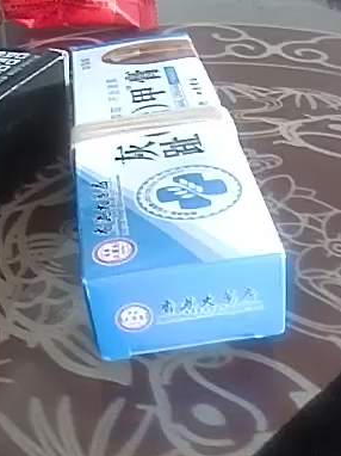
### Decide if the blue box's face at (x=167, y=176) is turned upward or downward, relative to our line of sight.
Up

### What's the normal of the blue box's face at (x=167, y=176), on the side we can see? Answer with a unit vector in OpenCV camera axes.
x=-0.07, y=-0.82, z=-0.56

